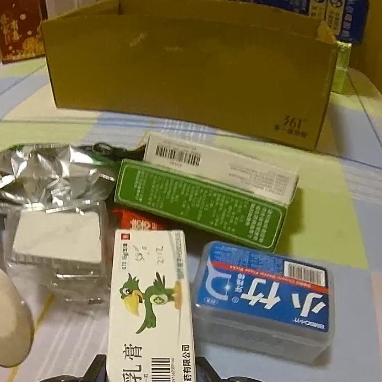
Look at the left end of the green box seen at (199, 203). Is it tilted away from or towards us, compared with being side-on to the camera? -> Away.
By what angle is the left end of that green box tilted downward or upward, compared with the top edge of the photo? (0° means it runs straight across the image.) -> 18 degrees up.
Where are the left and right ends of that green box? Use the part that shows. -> (117, 178) and (280, 232)
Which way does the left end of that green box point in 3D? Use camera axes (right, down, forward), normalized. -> [-0.92, -0.28, 0.28]
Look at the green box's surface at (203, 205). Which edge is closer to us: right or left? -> Right.
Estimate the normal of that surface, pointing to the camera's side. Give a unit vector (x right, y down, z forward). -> [-0.29, -0.03, -0.96]
